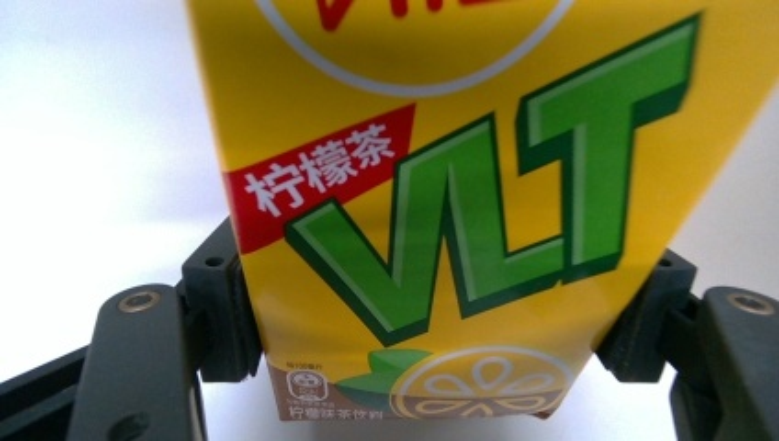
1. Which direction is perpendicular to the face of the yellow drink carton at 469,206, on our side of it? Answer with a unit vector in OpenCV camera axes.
[0.01, 0.56, -0.83]
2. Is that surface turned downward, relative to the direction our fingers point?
Yes.
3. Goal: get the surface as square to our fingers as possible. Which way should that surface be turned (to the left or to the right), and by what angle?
0 deg.
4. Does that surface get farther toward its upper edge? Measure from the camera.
No.
